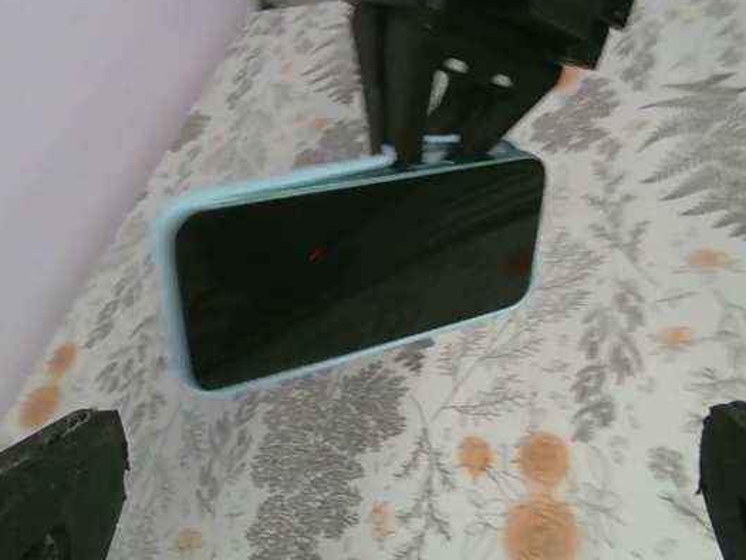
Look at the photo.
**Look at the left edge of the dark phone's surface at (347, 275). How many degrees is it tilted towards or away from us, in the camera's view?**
28° towards us.

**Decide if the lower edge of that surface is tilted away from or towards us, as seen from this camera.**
Away from us.

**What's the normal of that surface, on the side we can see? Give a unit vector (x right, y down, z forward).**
[0.44, 0.46, -0.77]

